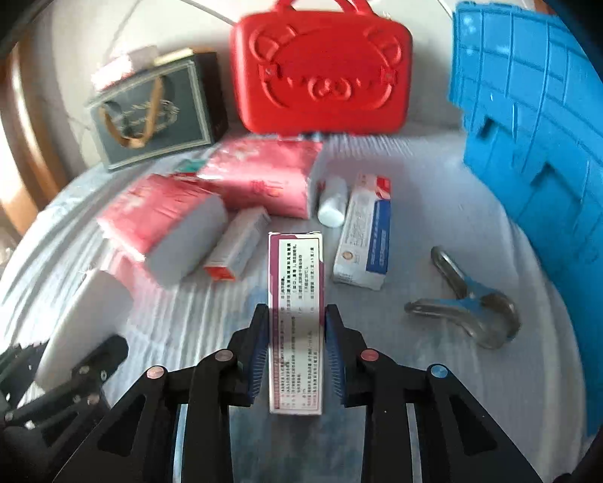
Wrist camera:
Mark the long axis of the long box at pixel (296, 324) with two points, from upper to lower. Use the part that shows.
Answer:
(298, 232) and (295, 415)
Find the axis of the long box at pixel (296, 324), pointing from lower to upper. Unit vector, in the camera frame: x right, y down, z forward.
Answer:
x=0.01, y=-0.94, z=0.35
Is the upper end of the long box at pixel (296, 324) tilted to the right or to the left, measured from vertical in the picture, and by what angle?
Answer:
To the right by 1 degree
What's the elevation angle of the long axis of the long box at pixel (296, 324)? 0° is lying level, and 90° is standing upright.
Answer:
22 degrees
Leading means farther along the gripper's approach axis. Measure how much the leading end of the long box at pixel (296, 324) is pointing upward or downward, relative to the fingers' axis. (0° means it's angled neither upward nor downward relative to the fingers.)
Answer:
Upward by 57 degrees
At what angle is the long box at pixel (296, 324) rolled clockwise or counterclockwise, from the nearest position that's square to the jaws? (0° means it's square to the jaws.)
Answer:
Clockwise by 1 degree
